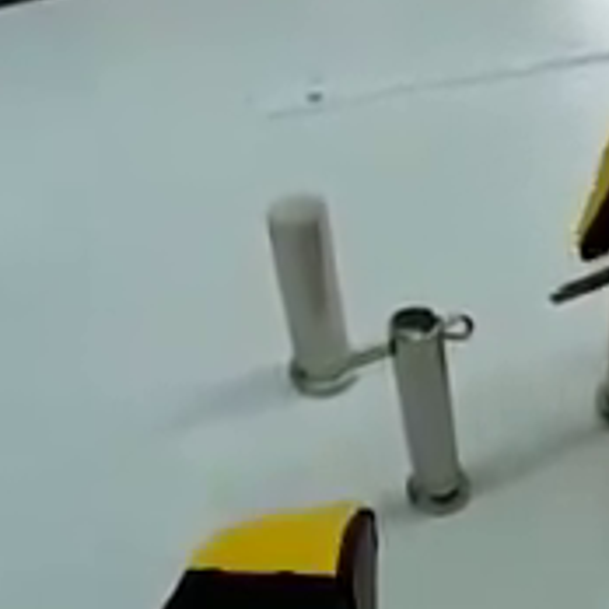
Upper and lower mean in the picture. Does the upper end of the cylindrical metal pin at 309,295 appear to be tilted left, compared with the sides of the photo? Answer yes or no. yes
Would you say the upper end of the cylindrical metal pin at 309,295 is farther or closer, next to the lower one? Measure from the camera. closer
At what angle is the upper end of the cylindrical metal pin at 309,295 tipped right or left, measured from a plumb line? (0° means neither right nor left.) 1° right
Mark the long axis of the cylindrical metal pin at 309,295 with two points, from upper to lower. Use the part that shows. 295,195 and 327,394
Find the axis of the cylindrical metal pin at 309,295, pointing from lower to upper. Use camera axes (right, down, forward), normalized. [-0.13, -0.81, -0.56]
